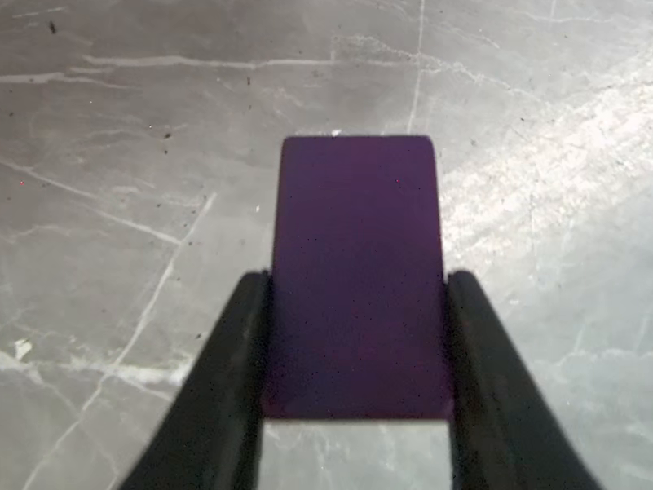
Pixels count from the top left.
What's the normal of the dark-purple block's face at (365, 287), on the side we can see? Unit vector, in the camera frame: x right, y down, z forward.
[-0.06, -0.25, -0.97]

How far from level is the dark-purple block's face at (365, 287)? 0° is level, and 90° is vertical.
43 degrees

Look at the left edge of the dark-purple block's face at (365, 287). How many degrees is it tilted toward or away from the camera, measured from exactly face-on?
0 degrees

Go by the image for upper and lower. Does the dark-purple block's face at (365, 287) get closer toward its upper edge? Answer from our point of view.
no

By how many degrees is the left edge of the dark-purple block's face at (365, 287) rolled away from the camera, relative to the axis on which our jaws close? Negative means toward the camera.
1

